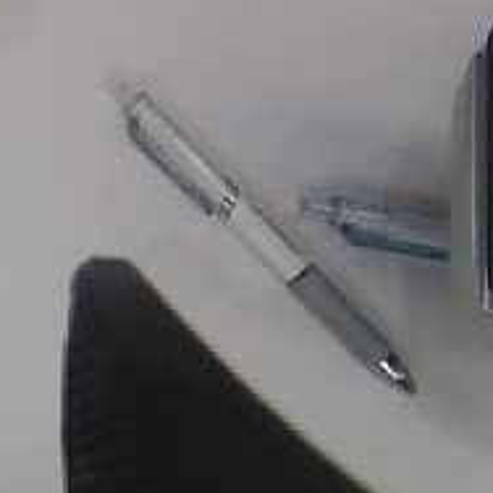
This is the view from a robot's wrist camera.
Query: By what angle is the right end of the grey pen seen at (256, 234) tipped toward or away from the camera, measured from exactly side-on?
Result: 7° away
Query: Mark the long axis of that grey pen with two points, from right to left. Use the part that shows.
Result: (416, 390) and (112, 94)
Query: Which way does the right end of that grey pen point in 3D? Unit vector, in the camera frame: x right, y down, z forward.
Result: x=0.70, y=0.70, z=0.12
